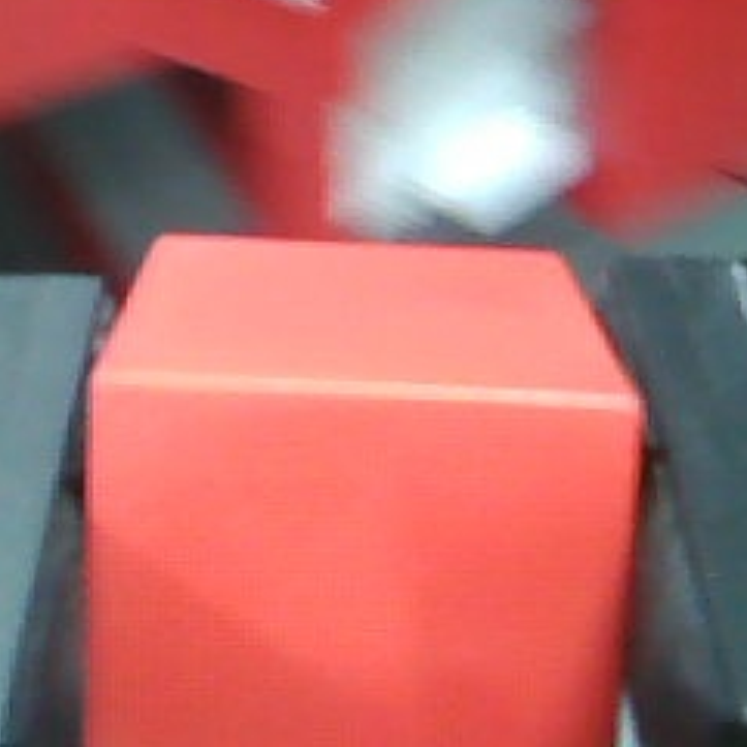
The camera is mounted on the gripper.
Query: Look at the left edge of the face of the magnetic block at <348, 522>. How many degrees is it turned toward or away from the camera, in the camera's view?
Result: 2° toward the camera
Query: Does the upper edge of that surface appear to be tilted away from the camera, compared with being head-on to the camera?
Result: no
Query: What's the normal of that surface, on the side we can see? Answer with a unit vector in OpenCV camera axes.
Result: x=0.05, y=0.42, z=-0.91
